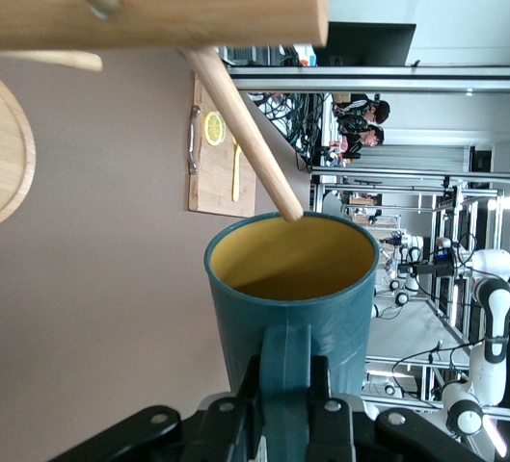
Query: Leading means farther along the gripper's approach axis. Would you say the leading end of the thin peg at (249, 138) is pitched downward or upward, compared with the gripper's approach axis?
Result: Down.
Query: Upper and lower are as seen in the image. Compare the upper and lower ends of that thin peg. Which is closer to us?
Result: Upper.
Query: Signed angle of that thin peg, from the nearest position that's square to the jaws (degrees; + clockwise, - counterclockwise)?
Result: -26
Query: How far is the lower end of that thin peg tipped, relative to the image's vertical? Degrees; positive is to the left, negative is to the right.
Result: -30
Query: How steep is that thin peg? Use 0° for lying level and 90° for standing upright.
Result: 18 degrees.
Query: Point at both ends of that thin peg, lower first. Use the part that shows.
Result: (296, 220) and (195, 44)
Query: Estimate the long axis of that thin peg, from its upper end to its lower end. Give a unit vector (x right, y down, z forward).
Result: x=0.47, y=0.68, z=0.56
